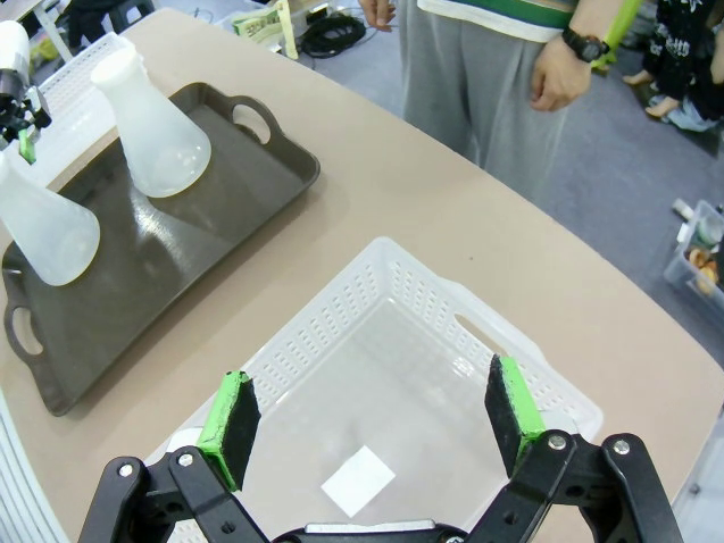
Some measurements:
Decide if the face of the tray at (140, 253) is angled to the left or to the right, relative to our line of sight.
Left.
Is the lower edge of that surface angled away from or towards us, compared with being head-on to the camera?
Towards.
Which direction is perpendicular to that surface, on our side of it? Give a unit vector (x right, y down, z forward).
x=-0.08, y=-0.44, z=-0.90
